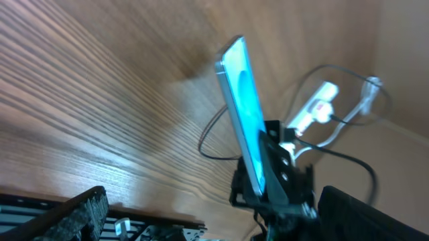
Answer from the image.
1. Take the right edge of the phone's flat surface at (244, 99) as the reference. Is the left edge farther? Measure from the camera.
No
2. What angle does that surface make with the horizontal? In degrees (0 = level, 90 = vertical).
39 deg
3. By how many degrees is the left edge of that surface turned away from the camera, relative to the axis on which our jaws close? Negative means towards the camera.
-62
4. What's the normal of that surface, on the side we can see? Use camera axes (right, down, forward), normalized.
x=0.89, y=-0.02, z=-0.47
